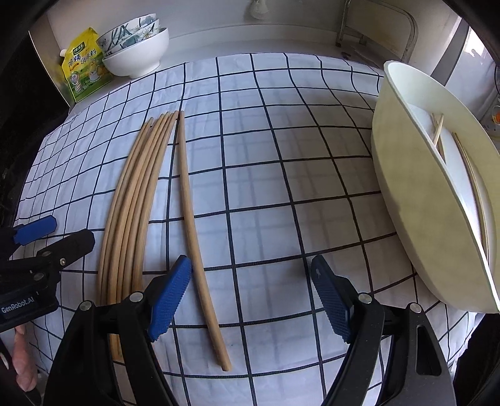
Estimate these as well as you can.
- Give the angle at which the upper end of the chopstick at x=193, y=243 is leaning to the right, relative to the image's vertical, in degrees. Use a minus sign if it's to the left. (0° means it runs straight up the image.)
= -10
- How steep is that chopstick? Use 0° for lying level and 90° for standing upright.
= 0 degrees
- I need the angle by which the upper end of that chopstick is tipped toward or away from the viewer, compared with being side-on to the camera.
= 28 degrees away from the viewer
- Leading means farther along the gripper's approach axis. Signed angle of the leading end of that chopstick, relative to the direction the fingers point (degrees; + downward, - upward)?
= -52
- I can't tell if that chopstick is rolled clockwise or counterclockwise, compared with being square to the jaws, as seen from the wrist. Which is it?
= Counterclockwise
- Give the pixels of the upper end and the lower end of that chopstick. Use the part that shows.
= x=180, y=111 and x=226, y=371
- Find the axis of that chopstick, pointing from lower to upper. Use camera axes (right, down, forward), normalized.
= x=-0.26, y=-0.87, z=0.42
